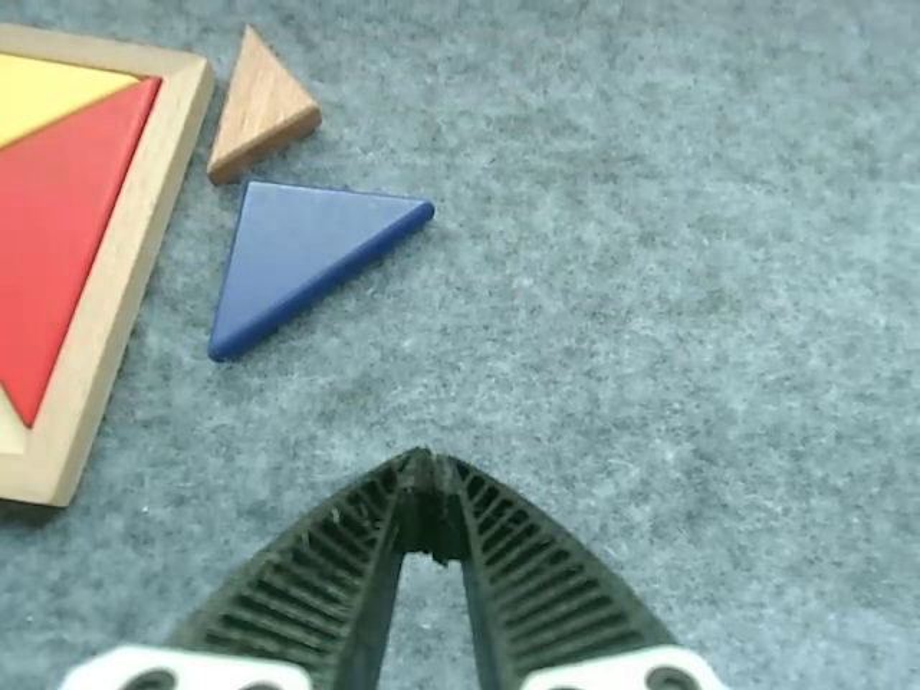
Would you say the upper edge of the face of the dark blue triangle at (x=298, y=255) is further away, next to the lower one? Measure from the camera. Yes.
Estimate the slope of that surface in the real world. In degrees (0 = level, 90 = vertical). 1 degree.
